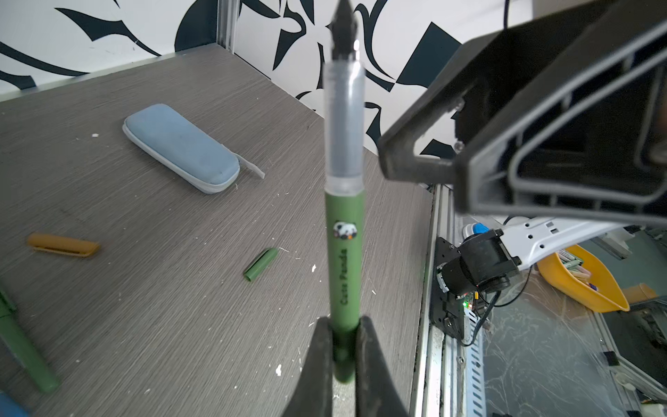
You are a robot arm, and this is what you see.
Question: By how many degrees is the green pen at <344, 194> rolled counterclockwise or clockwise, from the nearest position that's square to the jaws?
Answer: 0 deg

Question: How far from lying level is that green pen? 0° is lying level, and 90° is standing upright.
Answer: 53 deg

